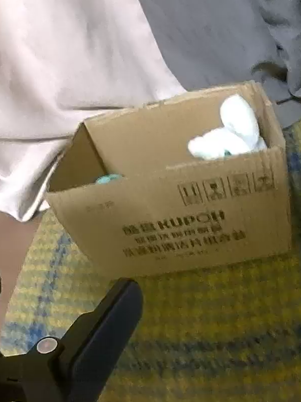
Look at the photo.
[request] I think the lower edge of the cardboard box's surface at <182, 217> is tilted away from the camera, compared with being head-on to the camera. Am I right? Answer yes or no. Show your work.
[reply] Normal (right, down, forward): x=-0.11, y=0.70, z=-0.71
Result: Yes
